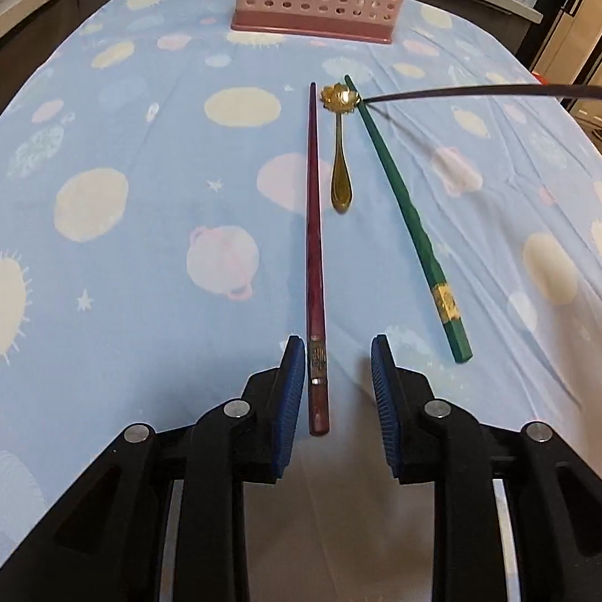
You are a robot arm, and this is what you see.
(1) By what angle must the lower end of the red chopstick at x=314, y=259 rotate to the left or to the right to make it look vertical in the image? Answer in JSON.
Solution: {"turn": "left", "degrees": 1}
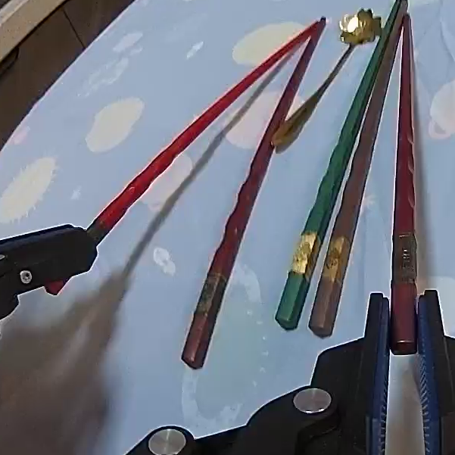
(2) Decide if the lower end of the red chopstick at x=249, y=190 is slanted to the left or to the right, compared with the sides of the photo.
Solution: left
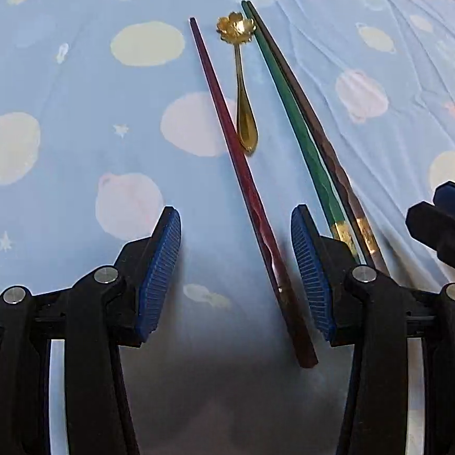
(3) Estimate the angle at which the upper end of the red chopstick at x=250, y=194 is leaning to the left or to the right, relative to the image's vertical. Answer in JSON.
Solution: {"direction": "left", "degrees": 19}
